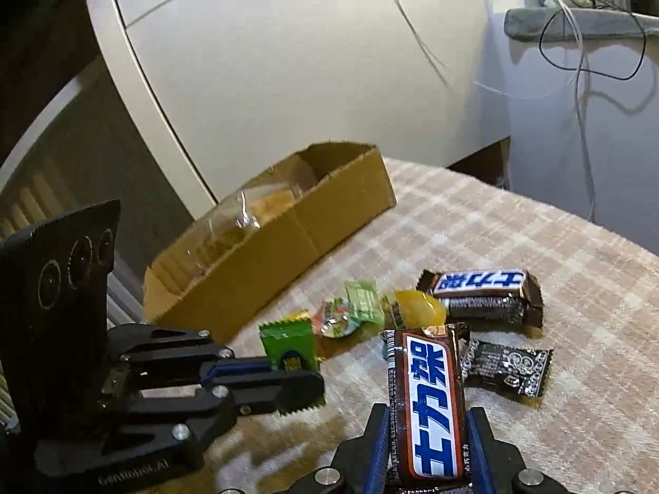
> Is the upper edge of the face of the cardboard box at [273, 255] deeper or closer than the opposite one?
closer
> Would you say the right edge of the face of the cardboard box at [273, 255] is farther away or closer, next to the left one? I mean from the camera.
farther away
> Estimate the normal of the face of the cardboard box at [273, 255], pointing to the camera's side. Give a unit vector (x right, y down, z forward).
x=0.53, y=0.31, z=-0.79
